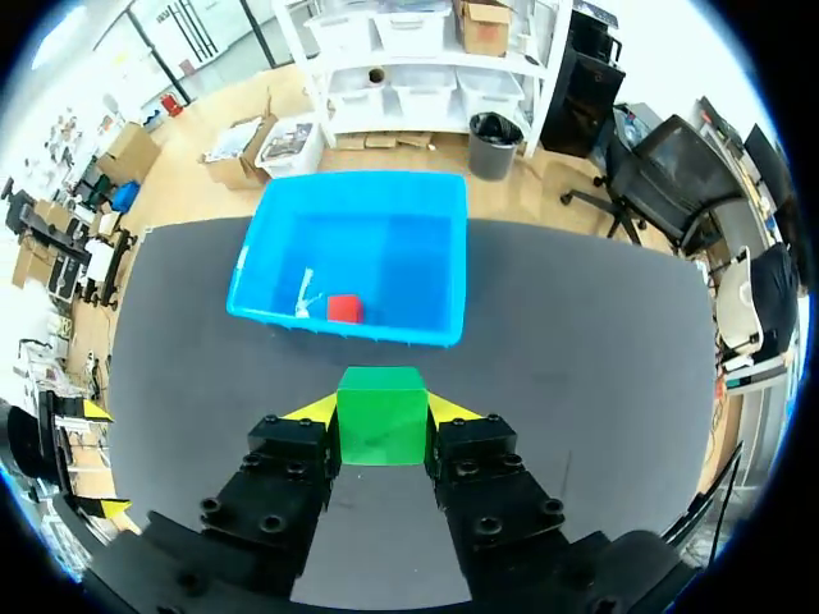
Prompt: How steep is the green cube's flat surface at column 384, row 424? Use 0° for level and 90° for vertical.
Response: 14 degrees.

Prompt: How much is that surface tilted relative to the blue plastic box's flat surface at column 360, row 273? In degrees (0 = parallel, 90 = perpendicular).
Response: 13 degrees.

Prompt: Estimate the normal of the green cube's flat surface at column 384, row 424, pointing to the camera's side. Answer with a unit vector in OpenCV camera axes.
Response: [0.08, -0.08, -0.99]

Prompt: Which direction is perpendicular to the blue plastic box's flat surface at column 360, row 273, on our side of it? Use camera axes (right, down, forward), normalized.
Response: [-0.07, -0.25, -0.97]

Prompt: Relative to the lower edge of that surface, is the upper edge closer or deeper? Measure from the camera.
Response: Deeper.

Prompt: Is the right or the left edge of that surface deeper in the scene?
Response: Left.

